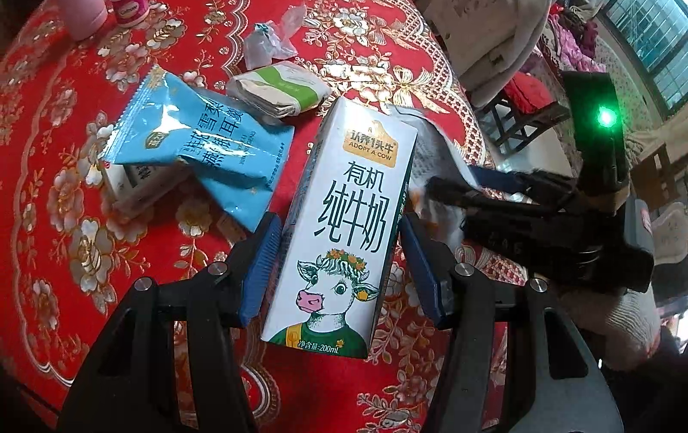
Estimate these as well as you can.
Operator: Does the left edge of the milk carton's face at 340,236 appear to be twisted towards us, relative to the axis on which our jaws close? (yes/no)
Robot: Yes
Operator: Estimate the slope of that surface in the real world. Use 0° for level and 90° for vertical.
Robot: 6 degrees
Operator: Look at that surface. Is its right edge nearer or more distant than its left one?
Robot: More distant
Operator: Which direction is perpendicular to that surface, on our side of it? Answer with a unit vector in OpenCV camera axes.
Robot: x=0.26, y=-0.14, z=-0.96
